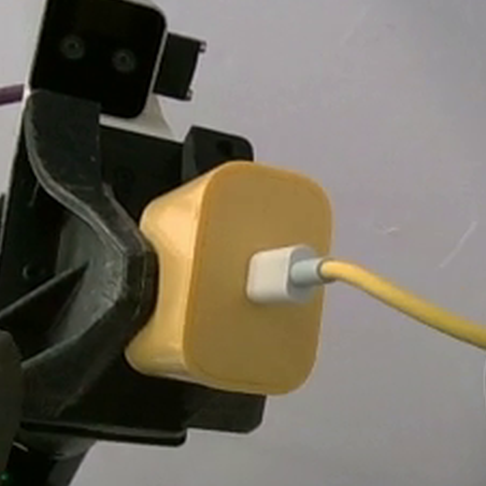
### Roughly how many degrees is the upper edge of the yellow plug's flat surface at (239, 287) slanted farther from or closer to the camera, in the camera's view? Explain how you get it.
Normal (right, down, forward): [0.34, -0.08, -0.94]
Result: farther from the camera by 2°

